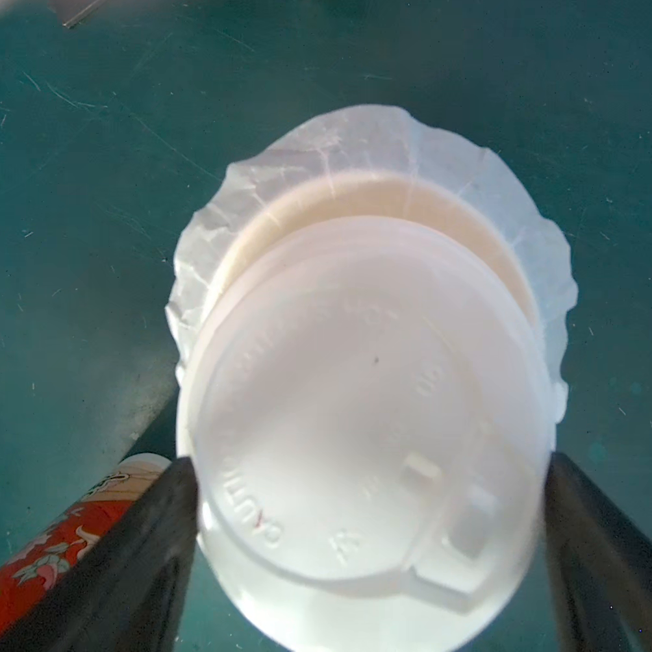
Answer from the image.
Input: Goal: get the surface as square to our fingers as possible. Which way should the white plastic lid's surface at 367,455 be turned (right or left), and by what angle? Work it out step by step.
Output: Normal (right, down, forward): [-0.11, 0.04, -0.99]
Fingers: [0.07, -0.59, 0.81]
Result: turn it right by 3 degrees
